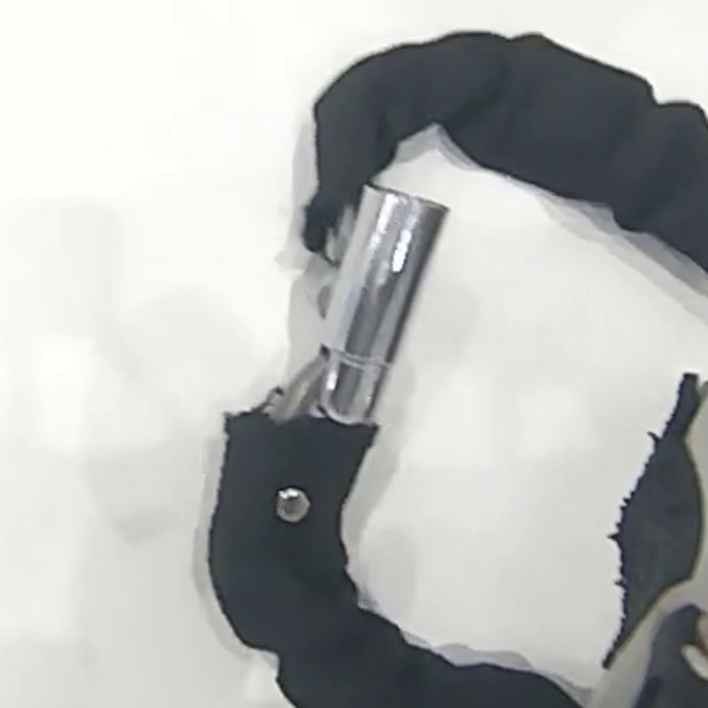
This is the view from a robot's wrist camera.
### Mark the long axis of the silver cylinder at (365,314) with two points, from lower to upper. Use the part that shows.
(325,434) and (405,192)

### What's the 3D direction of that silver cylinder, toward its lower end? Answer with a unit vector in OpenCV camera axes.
(-0.32, 0.95, 0.07)

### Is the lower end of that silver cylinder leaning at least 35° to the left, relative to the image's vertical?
nope

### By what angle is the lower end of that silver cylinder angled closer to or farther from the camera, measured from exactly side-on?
farther from the camera by 1°

